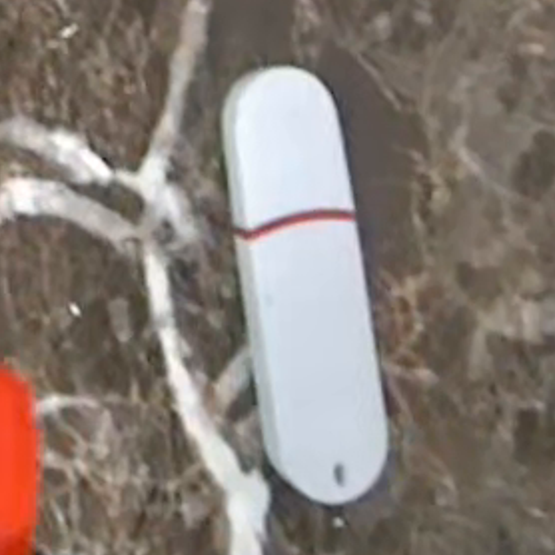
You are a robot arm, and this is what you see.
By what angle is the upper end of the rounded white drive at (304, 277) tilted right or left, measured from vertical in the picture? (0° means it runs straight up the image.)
7 degrees left
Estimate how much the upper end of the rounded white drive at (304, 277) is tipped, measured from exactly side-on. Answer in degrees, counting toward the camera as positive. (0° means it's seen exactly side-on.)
10
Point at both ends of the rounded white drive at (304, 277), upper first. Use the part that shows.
(278, 67) and (332, 504)
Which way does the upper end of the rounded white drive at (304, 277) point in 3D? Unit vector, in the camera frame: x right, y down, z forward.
x=-0.09, y=-0.98, z=-0.18
